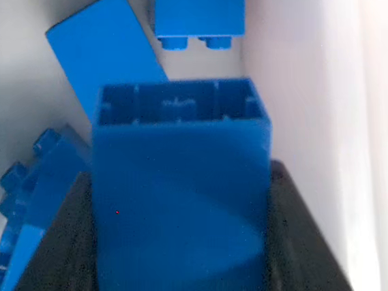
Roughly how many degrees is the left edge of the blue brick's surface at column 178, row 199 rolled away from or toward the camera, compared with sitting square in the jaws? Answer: toward the camera by 5°
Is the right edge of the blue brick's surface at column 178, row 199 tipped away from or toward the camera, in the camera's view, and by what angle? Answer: away from the camera by 7°
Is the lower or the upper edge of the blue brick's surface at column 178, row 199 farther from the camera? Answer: the lower edge
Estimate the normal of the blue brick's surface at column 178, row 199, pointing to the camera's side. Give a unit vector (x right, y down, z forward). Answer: [0.14, 0.47, -0.87]
